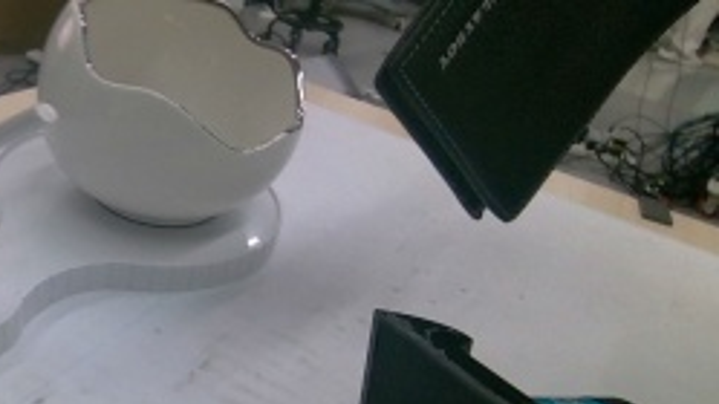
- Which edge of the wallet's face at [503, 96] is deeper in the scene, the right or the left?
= the right edge
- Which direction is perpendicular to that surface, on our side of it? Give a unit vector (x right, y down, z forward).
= x=0.41, y=0.16, z=-0.90
